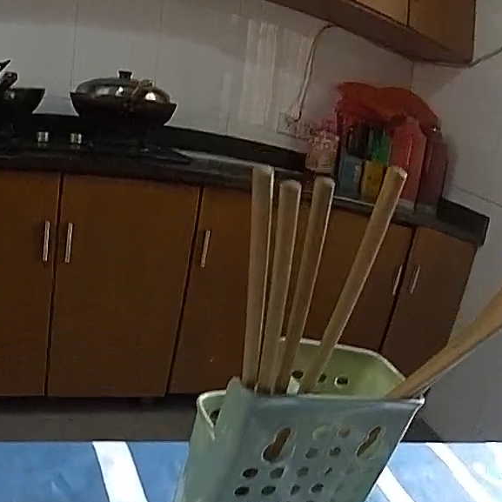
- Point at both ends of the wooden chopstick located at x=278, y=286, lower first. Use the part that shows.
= x=262, y=393 and x=289, y=180
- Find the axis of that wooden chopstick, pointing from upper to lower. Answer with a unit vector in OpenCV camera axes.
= [-0.06, 0.74, 0.67]
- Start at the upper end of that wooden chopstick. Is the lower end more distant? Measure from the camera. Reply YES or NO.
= YES
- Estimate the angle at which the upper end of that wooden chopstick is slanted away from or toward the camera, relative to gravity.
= Toward the camera by 31 deg.
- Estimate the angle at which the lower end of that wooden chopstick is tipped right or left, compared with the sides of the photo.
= Left by 7 deg.
